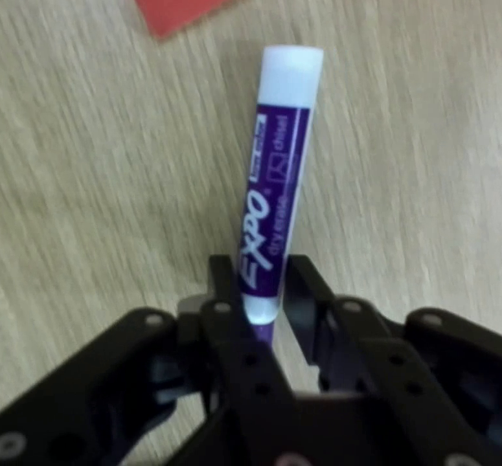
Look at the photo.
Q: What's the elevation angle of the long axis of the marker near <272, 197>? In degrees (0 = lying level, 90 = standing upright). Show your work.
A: Ends: lower <253, 340>; upper <292, 45>
Axis, upper to lower (right, down, forward): x=-0.11, y=0.94, z=0.33
Up: x=0.18, y=0.29, z=-0.94
Result: 3 degrees
